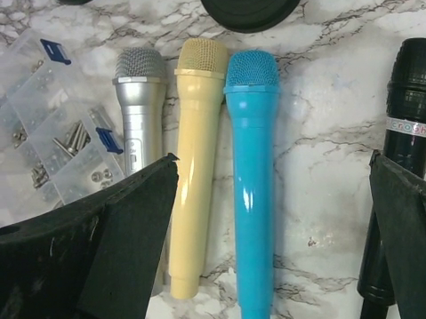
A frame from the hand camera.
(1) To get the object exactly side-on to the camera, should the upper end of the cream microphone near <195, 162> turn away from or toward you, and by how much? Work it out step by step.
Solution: Ends: upper <204, 38>; lower <186, 298>
Axis, lower to upper (right, down, forward): x=0.06, y=-0.98, z=-0.19
Result: Turn it 13 degrees away from me.
